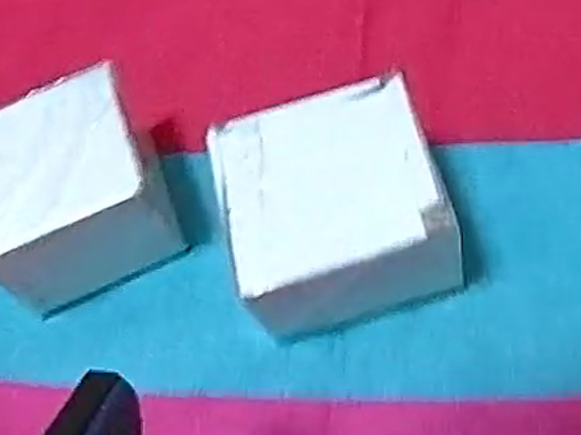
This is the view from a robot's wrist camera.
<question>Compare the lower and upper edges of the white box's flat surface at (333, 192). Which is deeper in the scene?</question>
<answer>upper</answer>
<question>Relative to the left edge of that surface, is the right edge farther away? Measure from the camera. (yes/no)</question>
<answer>no</answer>
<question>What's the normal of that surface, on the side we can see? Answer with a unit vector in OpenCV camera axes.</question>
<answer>(-0.25, -0.40, -0.88)</answer>
